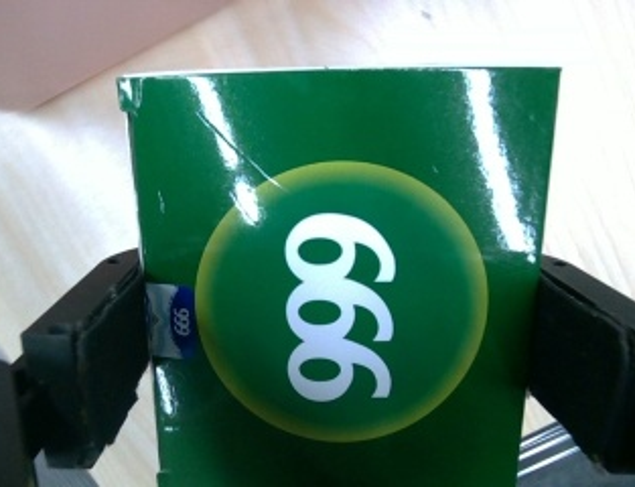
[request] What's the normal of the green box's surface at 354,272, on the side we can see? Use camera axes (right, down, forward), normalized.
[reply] [0.01, 0.19, -0.98]
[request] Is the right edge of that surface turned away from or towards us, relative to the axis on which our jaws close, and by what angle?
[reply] 3 degrees towards
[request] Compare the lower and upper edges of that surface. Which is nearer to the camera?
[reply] upper
